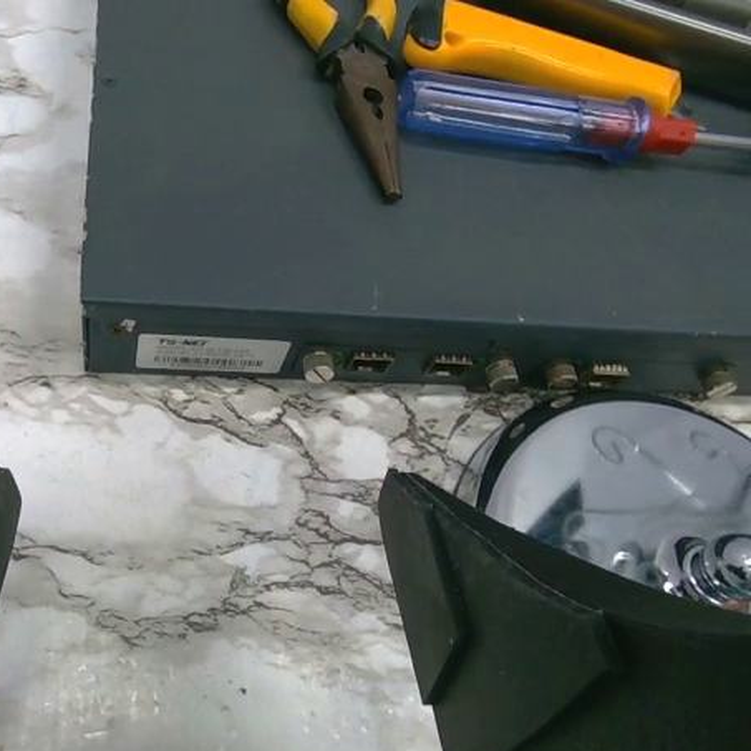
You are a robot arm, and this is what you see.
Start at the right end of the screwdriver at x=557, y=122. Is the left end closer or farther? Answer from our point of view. closer
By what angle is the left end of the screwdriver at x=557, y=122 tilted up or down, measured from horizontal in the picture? 7 degrees up
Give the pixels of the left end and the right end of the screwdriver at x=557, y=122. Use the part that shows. x=395, y=102 and x=750, y=146
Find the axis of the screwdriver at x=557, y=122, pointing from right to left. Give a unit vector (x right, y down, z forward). [-0.94, -0.07, -0.35]
